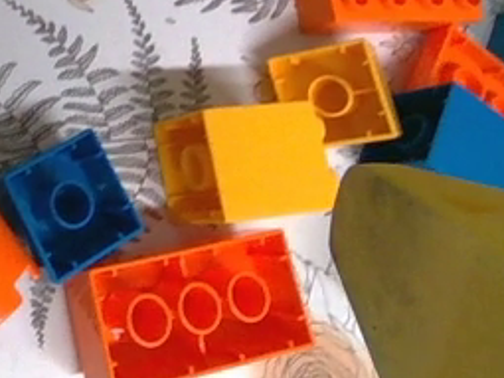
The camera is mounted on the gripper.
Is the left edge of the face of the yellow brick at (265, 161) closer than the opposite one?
Yep.
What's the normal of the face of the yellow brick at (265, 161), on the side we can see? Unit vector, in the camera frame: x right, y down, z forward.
(0.53, -0.12, -0.84)
